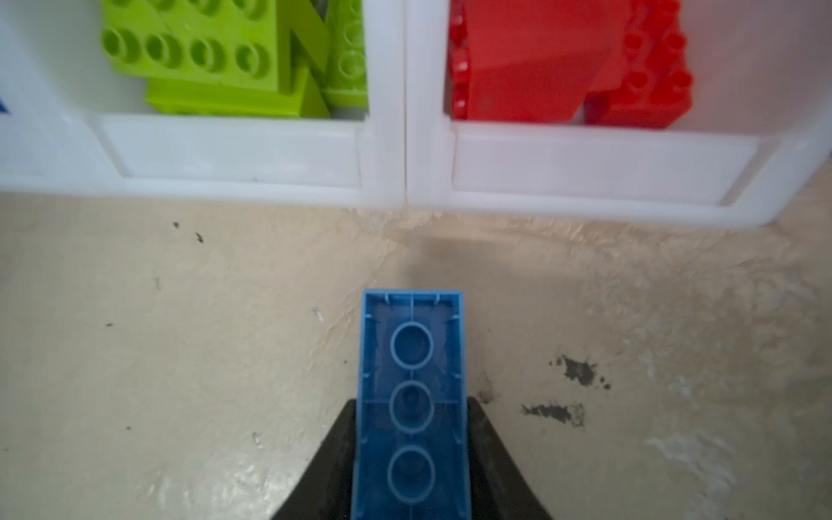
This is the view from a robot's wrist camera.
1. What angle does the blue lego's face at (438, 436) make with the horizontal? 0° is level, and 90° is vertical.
8 degrees.
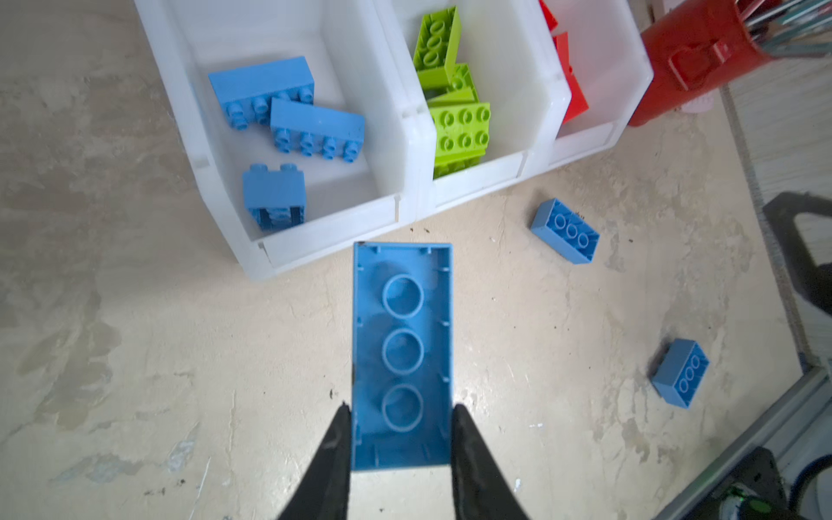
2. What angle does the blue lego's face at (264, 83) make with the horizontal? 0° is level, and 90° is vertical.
2 degrees.
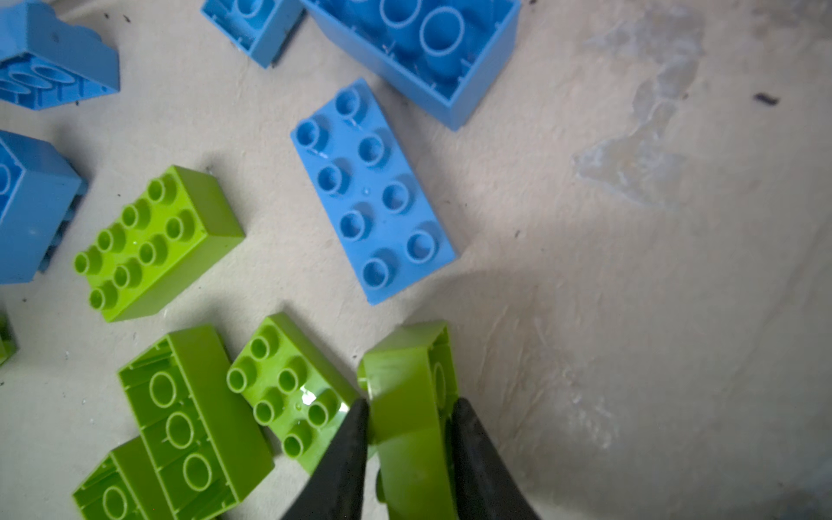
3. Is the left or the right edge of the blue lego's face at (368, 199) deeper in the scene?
The left edge.
